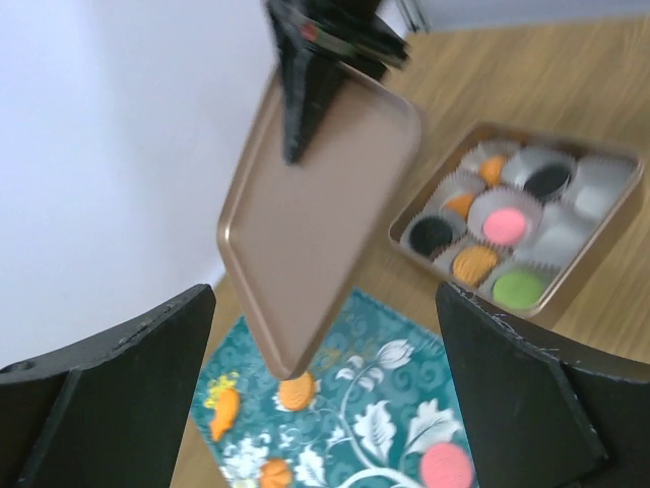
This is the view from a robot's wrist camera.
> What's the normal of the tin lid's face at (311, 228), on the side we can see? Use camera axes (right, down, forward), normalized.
x=-0.81, y=-0.17, z=-0.57
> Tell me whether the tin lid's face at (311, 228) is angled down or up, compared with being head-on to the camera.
up
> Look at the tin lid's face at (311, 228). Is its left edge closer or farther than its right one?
farther
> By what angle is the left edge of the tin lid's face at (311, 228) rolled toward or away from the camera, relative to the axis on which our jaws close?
away from the camera by 53 degrees
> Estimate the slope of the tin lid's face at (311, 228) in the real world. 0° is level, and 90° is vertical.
26 degrees
